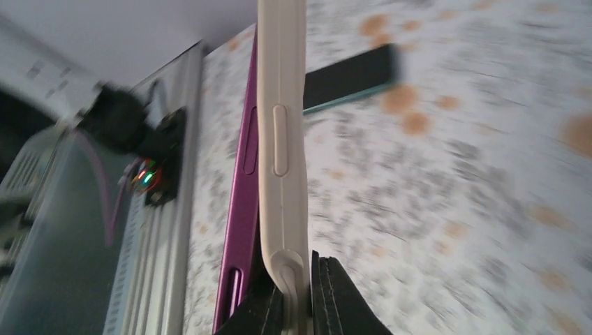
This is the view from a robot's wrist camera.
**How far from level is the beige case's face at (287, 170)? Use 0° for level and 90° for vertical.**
46 degrees.

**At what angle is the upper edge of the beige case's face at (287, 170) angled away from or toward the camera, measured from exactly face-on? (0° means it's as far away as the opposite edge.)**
5 degrees away.

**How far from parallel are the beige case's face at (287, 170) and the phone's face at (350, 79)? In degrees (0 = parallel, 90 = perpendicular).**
47 degrees.

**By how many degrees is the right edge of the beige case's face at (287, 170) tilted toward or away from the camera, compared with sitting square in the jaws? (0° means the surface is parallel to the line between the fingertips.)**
11 degrees away.

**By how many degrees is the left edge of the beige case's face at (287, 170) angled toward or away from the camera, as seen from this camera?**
7 degrees toward.

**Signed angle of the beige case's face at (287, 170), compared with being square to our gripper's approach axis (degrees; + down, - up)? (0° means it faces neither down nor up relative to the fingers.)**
-30

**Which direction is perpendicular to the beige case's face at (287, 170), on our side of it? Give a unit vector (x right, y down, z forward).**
(0.15, -0.09, -0.98)

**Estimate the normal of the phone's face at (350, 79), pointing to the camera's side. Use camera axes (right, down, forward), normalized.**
(-0.52, -0.44, -0.73)

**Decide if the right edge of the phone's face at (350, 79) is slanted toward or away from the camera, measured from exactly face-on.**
Toward.

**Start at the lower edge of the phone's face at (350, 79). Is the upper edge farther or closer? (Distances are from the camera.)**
Farther.

